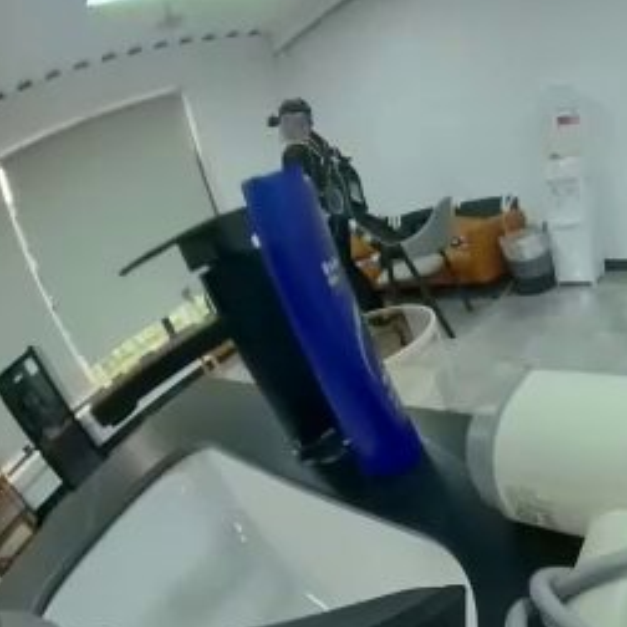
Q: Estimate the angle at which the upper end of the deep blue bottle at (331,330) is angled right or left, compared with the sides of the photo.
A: left by 22 deg
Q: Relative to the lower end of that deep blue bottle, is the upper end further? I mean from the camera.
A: no
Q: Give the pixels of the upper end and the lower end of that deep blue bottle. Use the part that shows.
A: (275,170) and (399,473)
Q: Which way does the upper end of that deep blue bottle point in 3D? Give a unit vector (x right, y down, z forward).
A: x=-0.37, y=-0.91, z=-0.17
